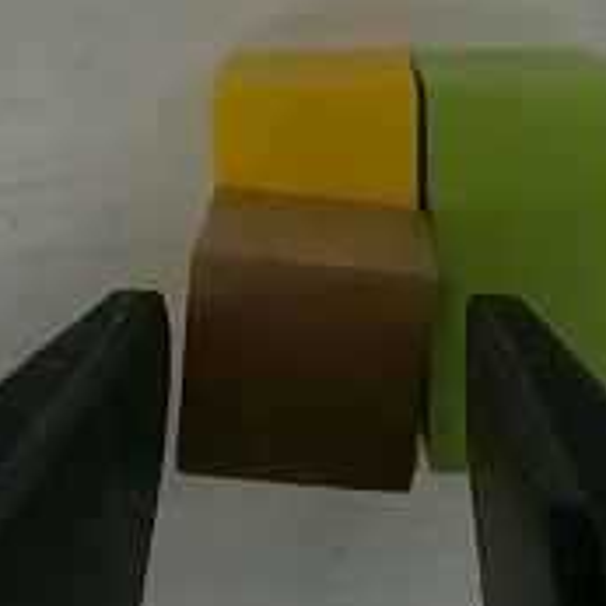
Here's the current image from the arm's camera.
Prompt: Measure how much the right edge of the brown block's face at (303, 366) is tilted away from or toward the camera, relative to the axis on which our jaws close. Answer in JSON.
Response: {"direction": "away", "degrees": 2}

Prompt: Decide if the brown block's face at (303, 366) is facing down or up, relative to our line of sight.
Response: down

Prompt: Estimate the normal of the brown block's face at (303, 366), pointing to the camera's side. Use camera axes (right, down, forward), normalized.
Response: (-0.01, 0.26, -0.96)

